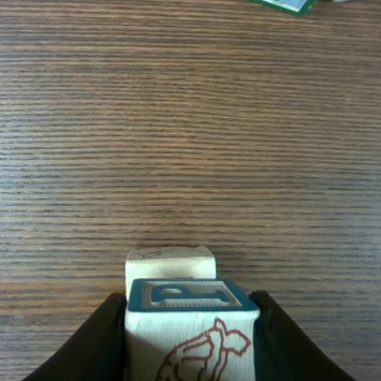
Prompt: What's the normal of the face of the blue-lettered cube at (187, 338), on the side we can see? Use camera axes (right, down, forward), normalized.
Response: [0.10, 0.03, -0.99]

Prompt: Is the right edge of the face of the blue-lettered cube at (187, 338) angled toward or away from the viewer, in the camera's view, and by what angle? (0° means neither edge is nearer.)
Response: 6° away

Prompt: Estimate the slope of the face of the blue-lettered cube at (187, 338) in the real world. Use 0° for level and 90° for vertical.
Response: 3°

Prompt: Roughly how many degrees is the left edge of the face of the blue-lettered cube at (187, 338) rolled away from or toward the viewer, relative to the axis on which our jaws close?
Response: 6° toward

